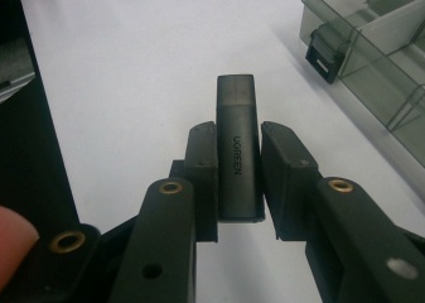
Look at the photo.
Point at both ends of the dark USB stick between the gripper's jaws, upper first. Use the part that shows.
(x=236, y=75) and (x=240, y=221)
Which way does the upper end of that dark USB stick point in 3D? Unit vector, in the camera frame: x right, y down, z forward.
[0.01, -0.90, 0.44]
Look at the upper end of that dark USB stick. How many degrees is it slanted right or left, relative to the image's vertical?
2 degrees left
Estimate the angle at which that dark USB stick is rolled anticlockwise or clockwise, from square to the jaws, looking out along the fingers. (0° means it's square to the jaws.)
0 degrees
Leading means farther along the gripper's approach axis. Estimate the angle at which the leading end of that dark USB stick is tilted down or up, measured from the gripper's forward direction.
46 degrees up
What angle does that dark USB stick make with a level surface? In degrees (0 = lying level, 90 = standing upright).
0 degrees
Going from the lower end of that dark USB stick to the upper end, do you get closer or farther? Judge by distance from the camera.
farther
